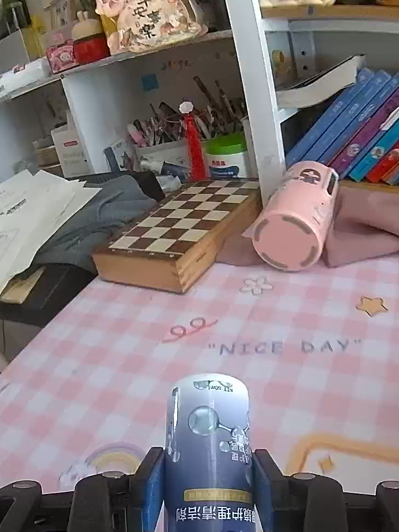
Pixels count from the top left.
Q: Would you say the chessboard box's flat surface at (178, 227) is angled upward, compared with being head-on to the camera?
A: Yes
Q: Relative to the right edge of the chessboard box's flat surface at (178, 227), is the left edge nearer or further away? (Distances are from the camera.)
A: Further away
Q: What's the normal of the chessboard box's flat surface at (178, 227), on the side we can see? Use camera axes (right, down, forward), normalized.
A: (-0.18, -0.85, -0.50)
